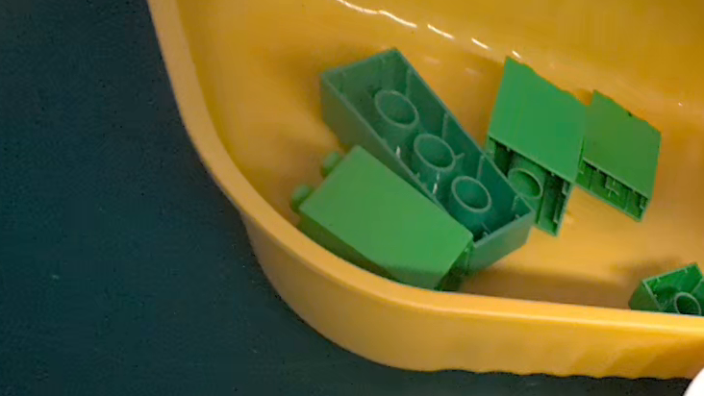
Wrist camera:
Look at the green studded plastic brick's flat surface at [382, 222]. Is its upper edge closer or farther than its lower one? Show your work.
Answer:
Normal (right, down, forward): [0.09, -0.56, -0.82]
Result: farther
